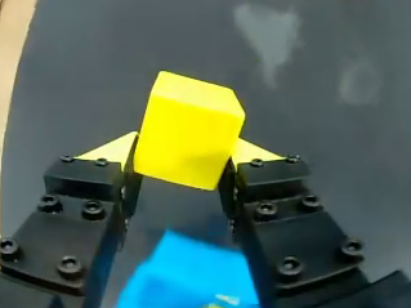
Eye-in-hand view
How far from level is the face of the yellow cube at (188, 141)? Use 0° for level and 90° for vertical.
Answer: 12 degrees
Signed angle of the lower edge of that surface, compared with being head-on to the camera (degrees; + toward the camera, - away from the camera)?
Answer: -26
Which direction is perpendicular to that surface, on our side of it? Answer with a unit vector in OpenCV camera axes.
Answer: [-0.03, 0.48, -0.88]
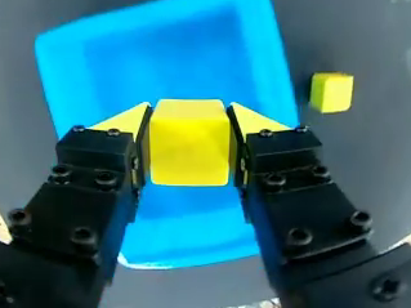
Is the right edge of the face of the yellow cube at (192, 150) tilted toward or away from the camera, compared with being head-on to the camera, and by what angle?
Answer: toward by 4 degrees
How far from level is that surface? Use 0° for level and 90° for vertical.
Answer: 3 degrees
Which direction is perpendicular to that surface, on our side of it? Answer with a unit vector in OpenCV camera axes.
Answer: [-0.01, 0.45, -0.89]
